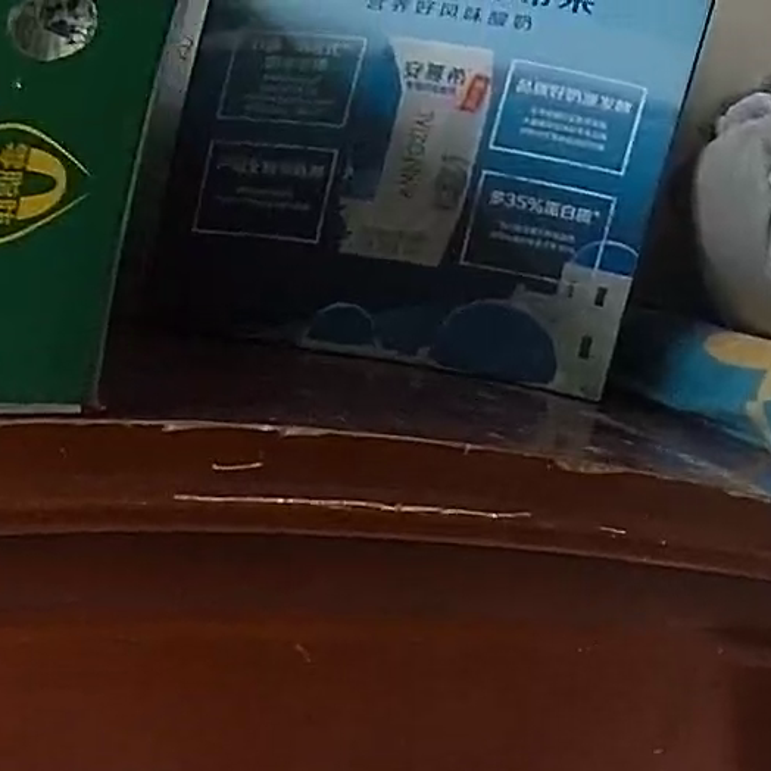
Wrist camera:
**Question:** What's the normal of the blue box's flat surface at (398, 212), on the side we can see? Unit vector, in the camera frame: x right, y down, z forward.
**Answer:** (-0.13, 0.08, -0.99)

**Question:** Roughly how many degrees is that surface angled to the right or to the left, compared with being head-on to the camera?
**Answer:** To the left by 7°.

